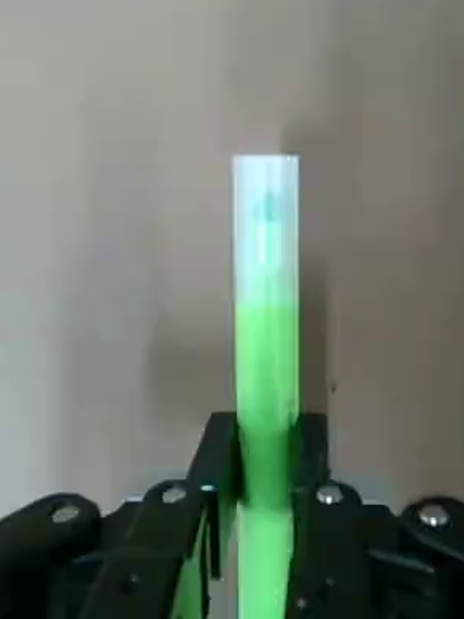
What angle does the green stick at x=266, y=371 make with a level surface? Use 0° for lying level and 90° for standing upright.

2°.

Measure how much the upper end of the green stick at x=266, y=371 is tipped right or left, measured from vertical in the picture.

0°.

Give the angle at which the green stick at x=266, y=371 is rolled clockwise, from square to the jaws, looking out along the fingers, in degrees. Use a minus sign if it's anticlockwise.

0

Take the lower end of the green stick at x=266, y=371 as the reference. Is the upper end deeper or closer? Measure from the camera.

Closer.

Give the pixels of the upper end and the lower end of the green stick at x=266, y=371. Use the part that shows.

x=265, y=155 and x=266, y=618

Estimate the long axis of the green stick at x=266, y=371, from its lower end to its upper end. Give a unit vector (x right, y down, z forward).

[-0.01, -1.00, -0.09]

